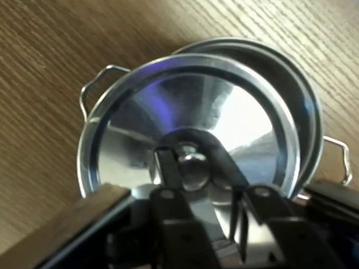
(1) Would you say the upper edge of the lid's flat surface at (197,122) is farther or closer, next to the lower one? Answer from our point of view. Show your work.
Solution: Normal (right, down, forward): [0.16, 0.21, -0.96]
Result: closer
